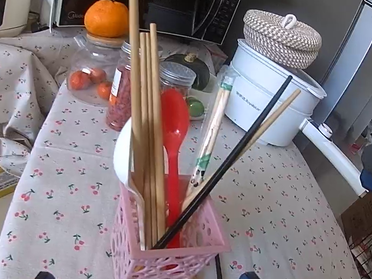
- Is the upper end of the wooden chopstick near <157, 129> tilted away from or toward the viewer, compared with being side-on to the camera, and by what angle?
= toward by 6 deg
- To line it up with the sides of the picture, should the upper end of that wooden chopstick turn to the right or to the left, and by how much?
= turn it right by 2 deg
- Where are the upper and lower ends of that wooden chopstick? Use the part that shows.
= <152, 23> and <160, 237>
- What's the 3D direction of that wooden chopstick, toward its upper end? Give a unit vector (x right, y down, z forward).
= x=0.00, y=-0.99, z=-0.13
